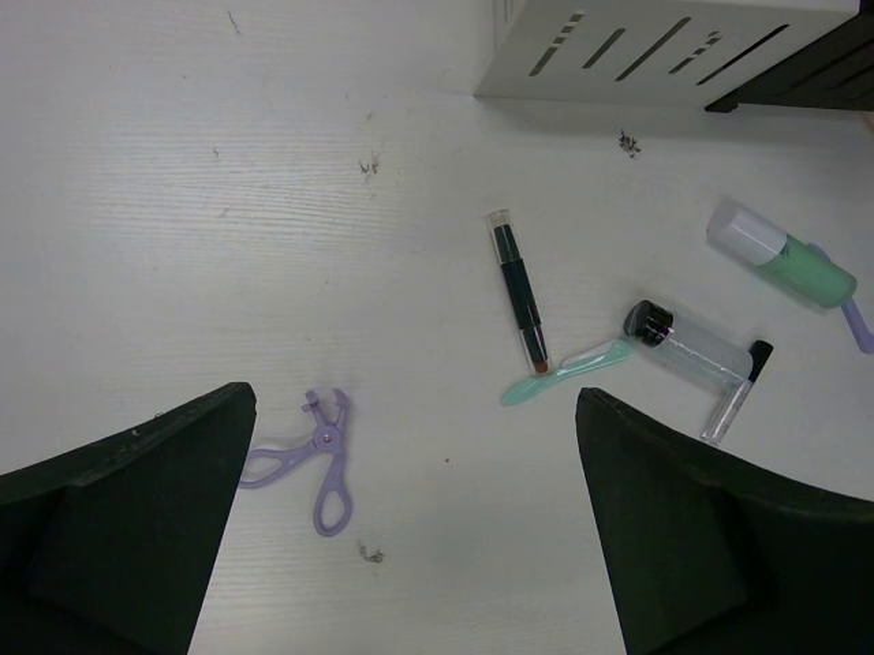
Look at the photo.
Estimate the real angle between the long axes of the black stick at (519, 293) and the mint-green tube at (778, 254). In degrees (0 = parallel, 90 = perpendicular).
44 degrees

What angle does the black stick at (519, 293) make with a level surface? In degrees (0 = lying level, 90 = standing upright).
0 degrees

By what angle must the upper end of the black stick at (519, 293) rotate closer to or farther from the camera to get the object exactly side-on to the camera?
Turn it 1 degree farther from the camera

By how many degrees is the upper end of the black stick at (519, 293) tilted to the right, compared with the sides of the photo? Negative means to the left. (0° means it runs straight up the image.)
-17

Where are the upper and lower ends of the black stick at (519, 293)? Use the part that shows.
(495, 212) and (544, 373)

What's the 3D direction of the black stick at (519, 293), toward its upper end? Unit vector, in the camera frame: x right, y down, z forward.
[-0.29, -0.96, -0.03]

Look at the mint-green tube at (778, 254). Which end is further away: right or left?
The right end

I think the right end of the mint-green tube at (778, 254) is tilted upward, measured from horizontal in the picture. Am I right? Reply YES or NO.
NO

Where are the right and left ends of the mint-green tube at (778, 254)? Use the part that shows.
(849, 299) and (714, 212)

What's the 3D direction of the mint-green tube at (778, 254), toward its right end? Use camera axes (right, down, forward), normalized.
[0.87, 0.48, 0.12]

